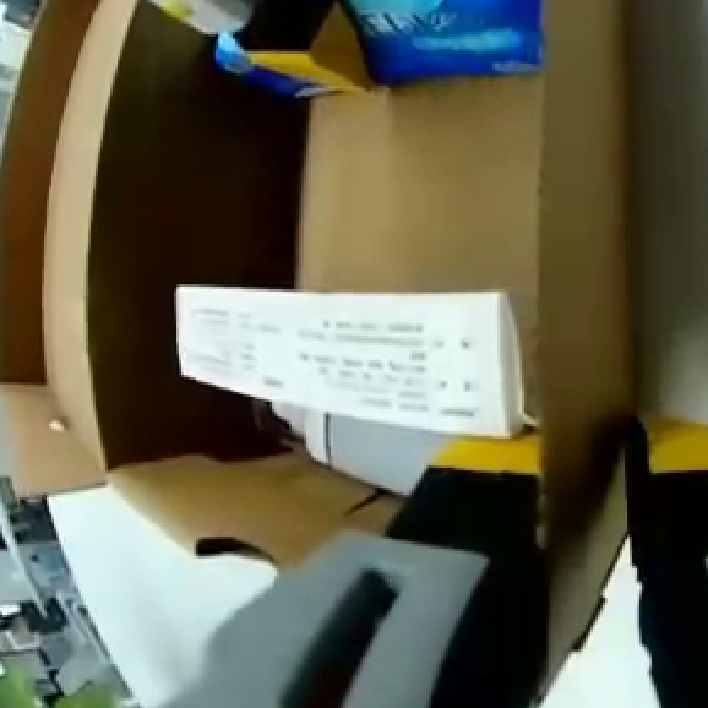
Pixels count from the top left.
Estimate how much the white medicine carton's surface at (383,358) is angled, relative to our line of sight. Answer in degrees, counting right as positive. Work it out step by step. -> Normal (right, down, forward): (-0.64, 0.08, -0.77)
Result: -37
